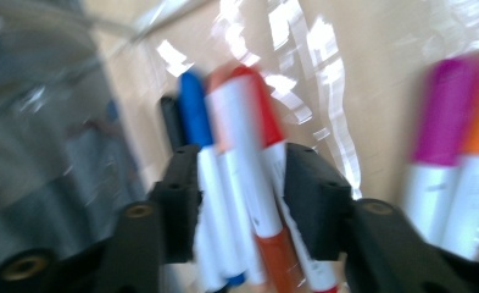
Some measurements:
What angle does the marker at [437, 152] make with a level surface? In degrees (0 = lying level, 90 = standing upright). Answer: 2°.
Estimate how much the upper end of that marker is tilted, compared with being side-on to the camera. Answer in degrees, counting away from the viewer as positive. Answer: -6
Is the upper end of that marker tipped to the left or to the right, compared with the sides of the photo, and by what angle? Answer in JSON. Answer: {"direction": "right", "degrees": 11}
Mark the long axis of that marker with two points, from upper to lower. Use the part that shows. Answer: [456, 58] and [420, 240]
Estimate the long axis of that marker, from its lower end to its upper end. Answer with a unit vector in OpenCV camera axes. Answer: x=0.08, y=-0.99, z=-0.15
